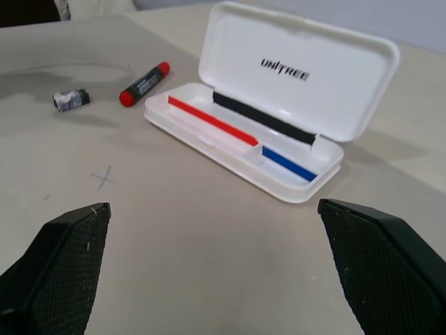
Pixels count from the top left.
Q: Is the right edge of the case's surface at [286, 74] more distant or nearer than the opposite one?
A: nearer
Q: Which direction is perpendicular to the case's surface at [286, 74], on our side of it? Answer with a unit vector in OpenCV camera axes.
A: (-0.61, 0.21, -0.77)
